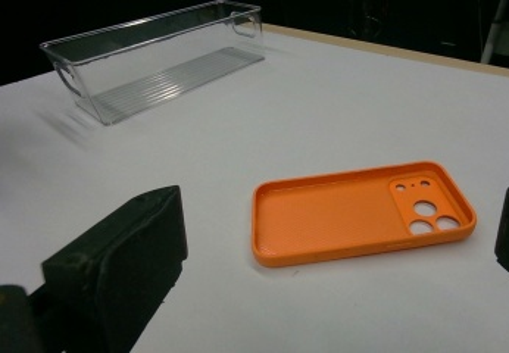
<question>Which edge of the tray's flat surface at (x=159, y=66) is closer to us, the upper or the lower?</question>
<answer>The upper edge.</answer>
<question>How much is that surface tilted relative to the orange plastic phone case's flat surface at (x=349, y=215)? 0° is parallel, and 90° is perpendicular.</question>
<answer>87 degrees.</answer>
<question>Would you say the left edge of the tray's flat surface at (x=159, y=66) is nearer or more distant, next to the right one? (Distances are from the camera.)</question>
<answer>Nearer.</answer>
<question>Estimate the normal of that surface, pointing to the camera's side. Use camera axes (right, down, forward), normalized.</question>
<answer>(0.69, 0.43, -0.59)</answer>
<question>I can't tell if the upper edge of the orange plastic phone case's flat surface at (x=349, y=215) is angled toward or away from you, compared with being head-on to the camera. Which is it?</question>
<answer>Away from me.</answer>
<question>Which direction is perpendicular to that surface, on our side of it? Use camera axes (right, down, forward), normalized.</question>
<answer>(-0.17, -0.75, -0.65)</answer>
